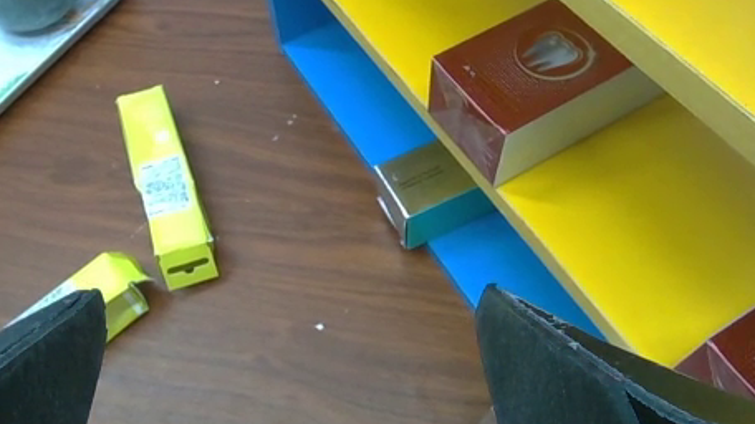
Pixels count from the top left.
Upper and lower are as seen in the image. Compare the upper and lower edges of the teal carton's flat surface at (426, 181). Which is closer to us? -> lower
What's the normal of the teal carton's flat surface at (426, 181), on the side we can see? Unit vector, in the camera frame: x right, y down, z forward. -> (-0.04, -0.52, -0.86)
